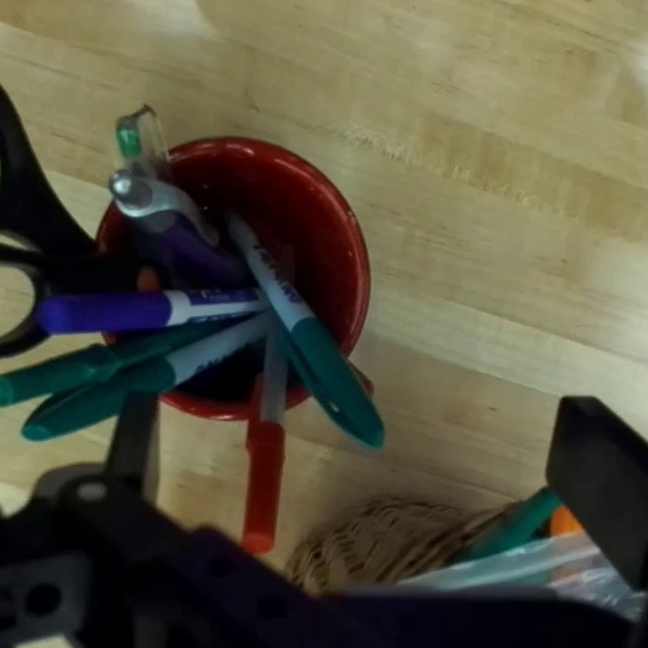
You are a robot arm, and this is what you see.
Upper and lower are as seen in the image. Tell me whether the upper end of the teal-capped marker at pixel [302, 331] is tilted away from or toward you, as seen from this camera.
away
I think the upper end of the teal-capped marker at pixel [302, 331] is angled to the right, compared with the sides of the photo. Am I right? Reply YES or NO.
NO
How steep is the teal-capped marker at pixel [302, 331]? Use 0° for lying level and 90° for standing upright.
51 degrees
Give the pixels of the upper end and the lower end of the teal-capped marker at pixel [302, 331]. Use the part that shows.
[232, 212] and [373, 450]
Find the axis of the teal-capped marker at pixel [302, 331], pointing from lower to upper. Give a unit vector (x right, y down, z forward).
(-0.38, -0.59, 0.71)
